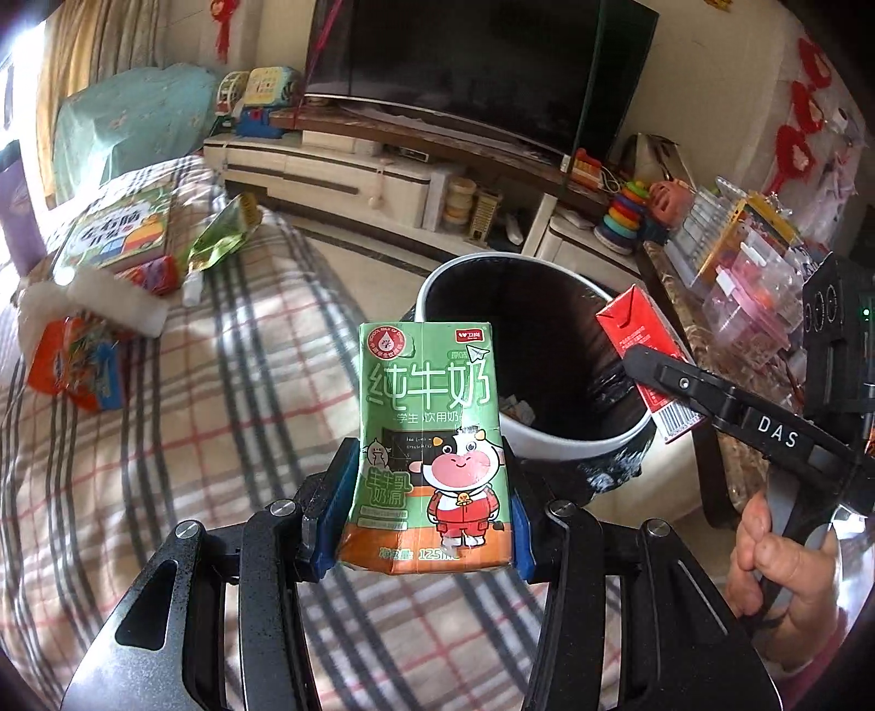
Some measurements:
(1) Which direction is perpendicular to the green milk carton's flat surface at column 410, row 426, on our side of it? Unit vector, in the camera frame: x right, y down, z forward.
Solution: [0.04, -0.53, -0.85]
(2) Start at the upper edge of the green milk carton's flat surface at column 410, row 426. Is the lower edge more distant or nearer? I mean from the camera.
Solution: nearer
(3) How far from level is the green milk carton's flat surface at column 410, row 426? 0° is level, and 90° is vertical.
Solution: 14°
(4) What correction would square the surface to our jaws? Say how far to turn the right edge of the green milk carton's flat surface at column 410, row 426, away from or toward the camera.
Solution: turn it away from the camera by 1°
